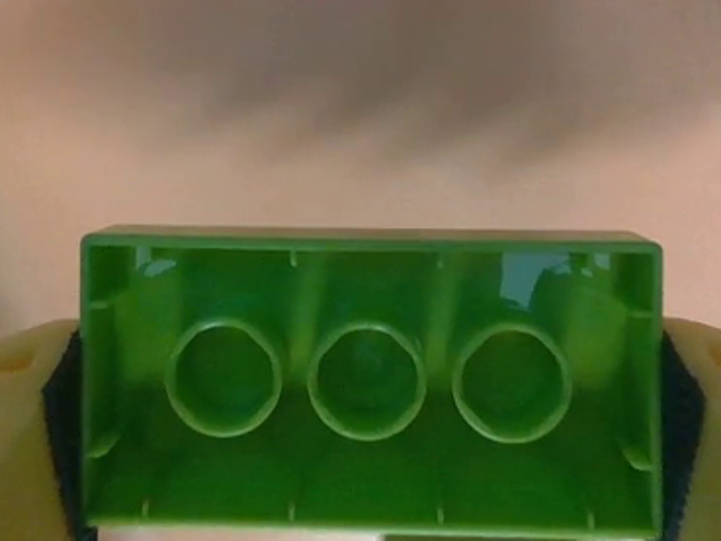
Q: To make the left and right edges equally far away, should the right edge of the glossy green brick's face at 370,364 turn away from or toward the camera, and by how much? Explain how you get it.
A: Normal (right, down, forward): x=-0.05, y=0.20, z=-0.98
Result: Turn it away from the camera by 2°.
